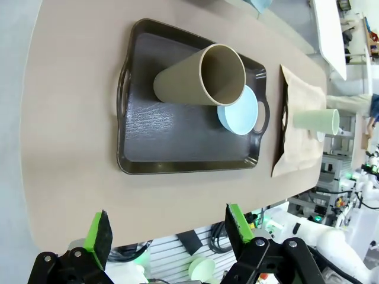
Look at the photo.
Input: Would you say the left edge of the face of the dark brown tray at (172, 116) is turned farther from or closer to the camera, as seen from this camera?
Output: closer
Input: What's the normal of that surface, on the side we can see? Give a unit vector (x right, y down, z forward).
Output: x=0.58, y=0.12, z=-0.80
